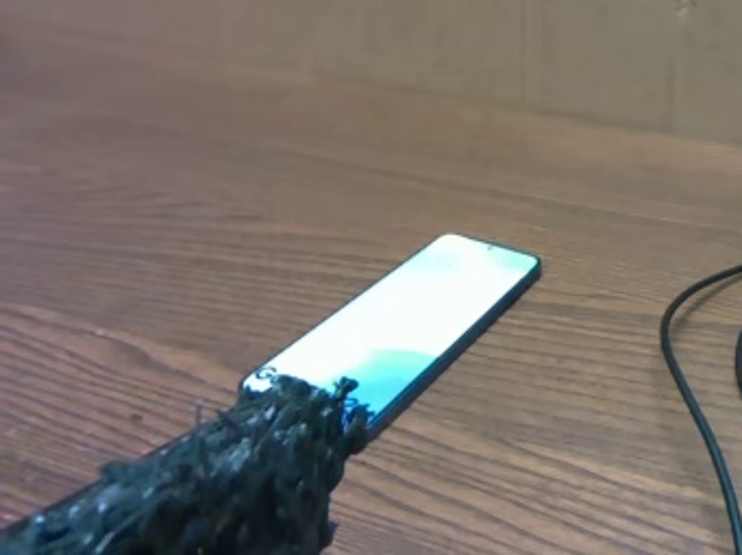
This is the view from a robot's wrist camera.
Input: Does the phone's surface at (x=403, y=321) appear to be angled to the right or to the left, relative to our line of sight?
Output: to the left
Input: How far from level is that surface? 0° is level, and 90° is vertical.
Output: 1 degree
